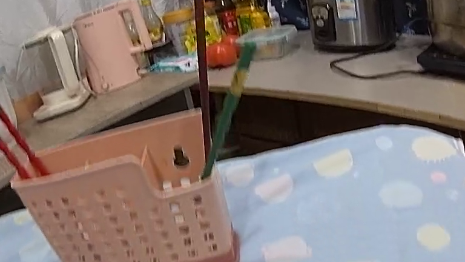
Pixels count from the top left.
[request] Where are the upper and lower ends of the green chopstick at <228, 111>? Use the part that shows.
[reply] <252, 42> and <204, 180>
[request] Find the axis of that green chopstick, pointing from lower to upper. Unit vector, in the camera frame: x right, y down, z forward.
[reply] [0.29, -0.81, -0.50]
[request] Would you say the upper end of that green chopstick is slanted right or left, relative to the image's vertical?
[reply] Right
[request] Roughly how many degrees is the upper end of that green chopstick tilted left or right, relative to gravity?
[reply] Right by 29 deg
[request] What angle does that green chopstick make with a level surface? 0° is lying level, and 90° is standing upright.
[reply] 59 deg
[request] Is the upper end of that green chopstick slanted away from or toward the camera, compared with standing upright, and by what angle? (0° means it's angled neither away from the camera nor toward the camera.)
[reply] Toward by 12 deg
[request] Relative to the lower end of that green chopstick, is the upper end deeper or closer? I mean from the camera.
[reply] Closer
